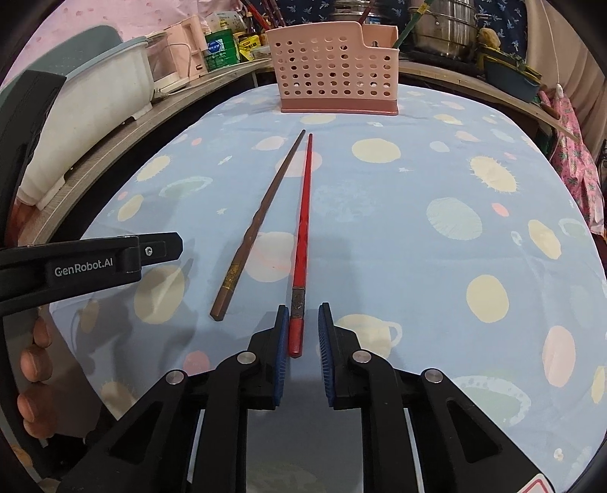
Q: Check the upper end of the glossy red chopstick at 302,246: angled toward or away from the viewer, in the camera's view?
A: Away from the viewer
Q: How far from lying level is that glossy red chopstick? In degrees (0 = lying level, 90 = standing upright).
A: 1 degree
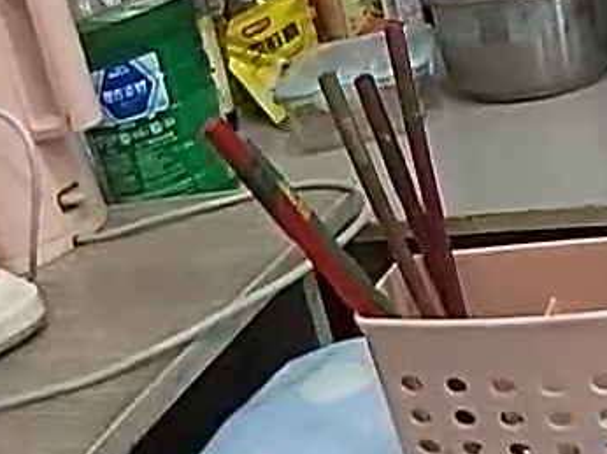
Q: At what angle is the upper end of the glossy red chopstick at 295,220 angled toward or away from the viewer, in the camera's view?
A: Toward the viewer by 25 degrees
